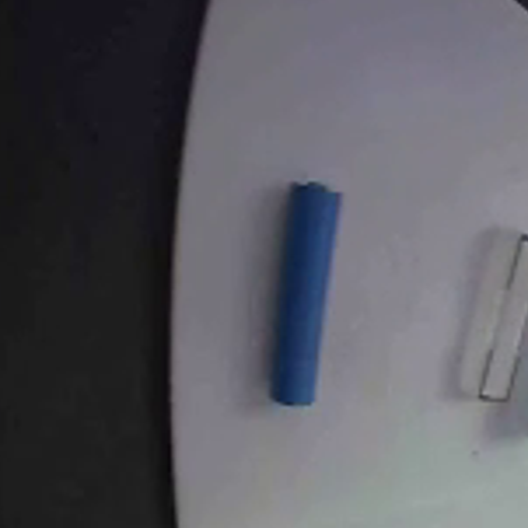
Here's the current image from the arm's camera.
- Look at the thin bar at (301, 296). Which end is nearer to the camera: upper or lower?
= upper
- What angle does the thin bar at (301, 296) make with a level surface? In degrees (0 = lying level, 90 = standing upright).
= 1 degree
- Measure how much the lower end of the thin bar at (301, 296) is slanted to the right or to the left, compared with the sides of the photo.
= 5 degrees left
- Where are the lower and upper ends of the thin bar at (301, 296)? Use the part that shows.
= (293, 407) and (314, 182)
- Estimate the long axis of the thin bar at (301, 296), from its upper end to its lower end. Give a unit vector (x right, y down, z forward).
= (-0.07, 0.99, 0.12)
